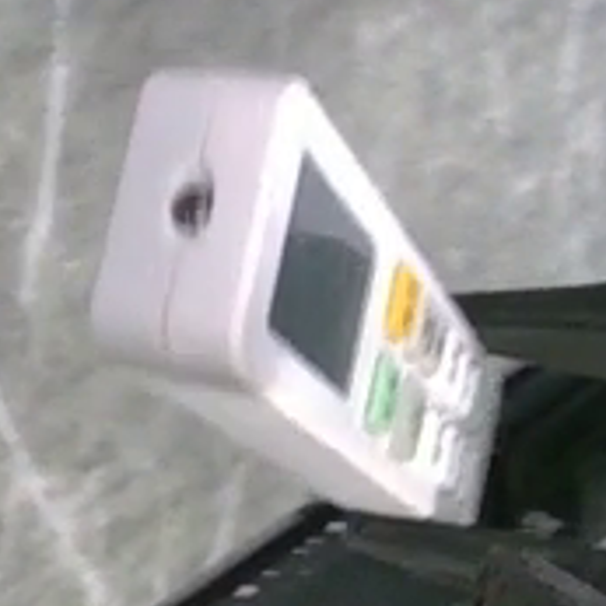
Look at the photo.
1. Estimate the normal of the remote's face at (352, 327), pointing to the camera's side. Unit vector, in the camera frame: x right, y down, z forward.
x=0.93, y=0.12, z=-0.34
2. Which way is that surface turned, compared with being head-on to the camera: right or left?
right
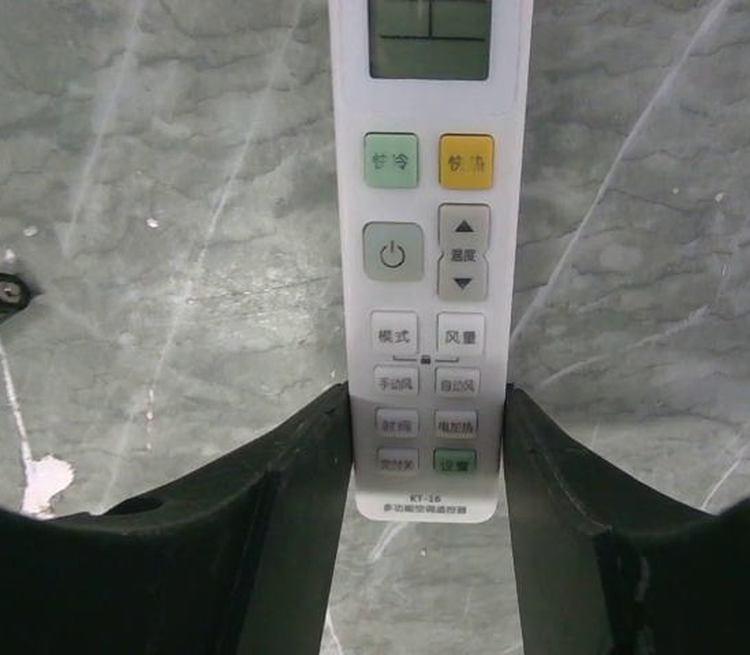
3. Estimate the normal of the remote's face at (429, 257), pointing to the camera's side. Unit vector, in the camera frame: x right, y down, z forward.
x=-0.13, y=0.41, z=-0.90
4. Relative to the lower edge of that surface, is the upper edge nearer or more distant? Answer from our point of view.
nearer
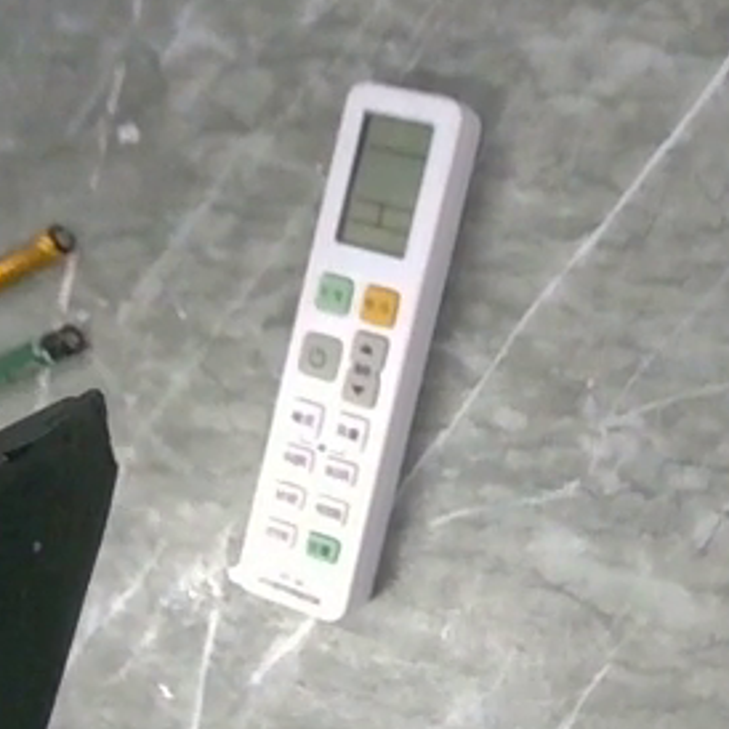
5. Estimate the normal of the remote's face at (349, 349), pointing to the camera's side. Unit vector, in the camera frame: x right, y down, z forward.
x=-0.40, y=0.03, z=-0.91
